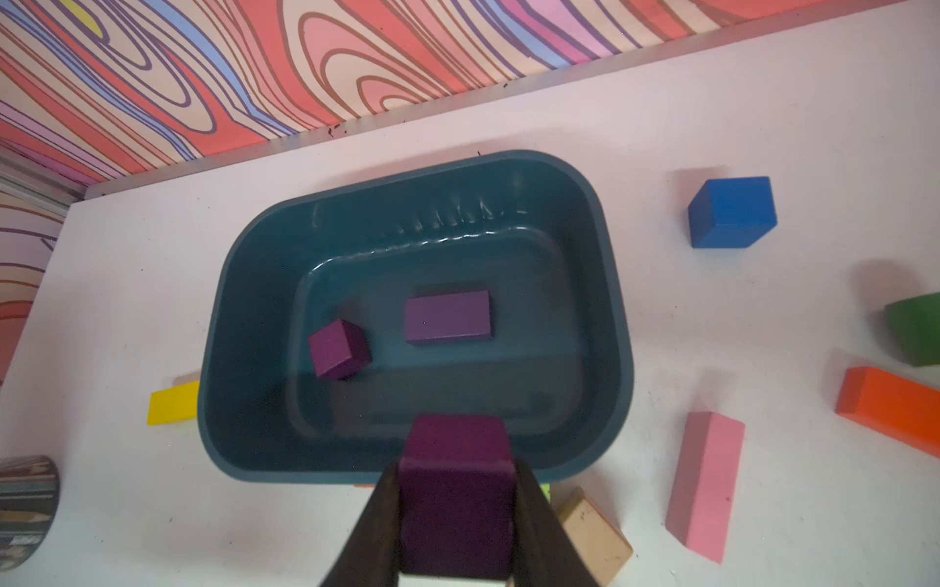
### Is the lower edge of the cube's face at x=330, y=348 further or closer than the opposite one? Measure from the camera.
Closer

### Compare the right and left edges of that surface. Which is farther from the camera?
Left

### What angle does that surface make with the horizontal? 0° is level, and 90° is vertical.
1°

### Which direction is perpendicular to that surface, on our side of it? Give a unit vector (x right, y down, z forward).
(-0.21, -0.29, -0.93)

